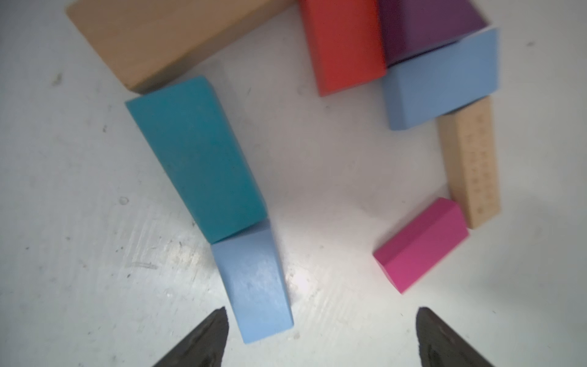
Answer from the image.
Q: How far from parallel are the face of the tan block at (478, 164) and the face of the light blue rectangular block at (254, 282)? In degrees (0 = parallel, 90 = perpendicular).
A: 1 degree
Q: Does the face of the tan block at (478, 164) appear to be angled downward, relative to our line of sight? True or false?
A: true
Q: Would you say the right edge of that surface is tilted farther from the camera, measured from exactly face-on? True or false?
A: true
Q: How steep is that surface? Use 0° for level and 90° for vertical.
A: 1 degree
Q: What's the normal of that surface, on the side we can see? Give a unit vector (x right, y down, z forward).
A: x=0.20, y=0.22, z=-0.96
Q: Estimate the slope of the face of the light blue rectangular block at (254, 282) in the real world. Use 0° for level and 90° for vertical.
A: 1 degree
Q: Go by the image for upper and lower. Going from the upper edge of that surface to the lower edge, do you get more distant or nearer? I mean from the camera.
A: more distant
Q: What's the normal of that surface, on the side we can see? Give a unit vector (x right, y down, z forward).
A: x=0.20, y=0.23, z=-0.95
